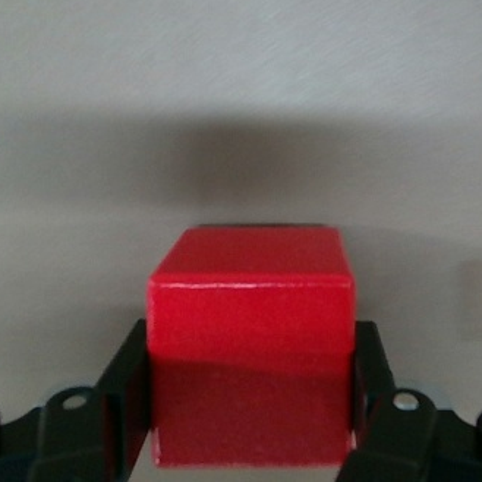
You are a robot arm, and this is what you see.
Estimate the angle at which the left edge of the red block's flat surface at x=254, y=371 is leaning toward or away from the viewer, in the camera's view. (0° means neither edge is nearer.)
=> away by 3 degrees
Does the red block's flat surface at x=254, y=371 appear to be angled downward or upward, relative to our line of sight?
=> down
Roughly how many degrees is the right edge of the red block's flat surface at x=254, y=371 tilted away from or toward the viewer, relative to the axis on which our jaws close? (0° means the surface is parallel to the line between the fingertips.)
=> away by 1 degree
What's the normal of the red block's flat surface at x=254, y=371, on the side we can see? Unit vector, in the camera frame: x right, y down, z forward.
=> [-0.08, 0.25, -0.96]
